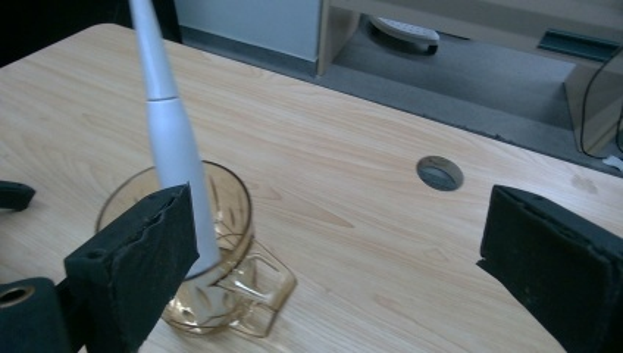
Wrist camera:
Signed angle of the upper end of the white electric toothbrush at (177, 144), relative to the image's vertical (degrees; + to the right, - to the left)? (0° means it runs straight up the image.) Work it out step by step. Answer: Ends: upper (131, 0); lower (217, 267)
Result: -18
